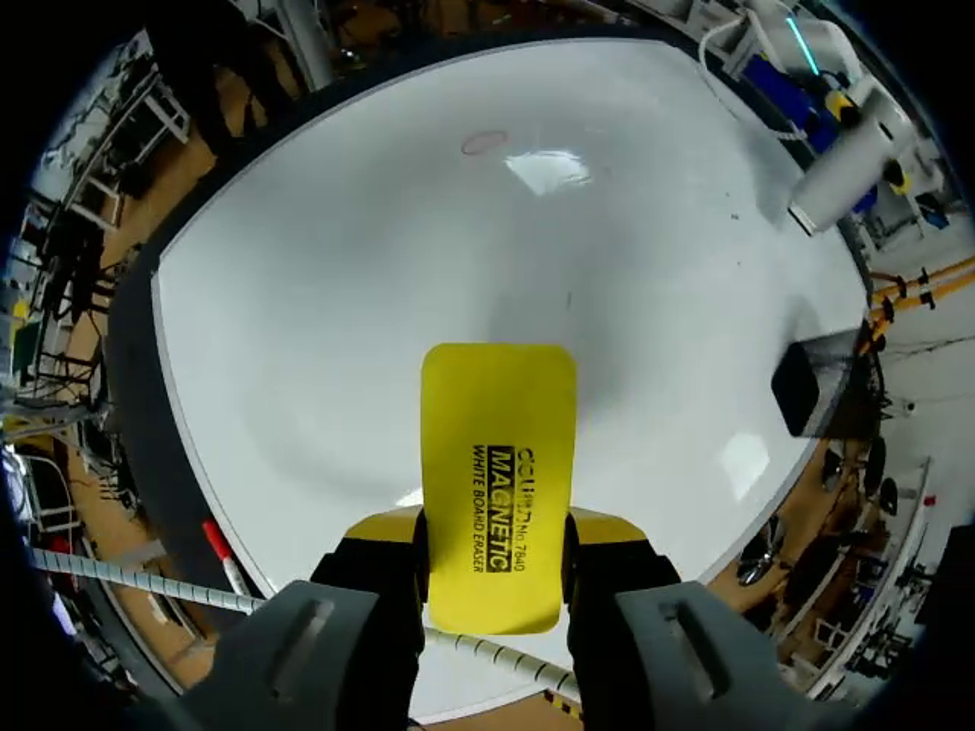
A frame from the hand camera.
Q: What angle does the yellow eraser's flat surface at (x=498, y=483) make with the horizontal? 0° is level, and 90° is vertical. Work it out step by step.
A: Normal (right, down, forward): x=-0.03, y=-0.10, z=-0.99
Up: x=0.02, y=-0.12, z=-0.99
Result: 3°
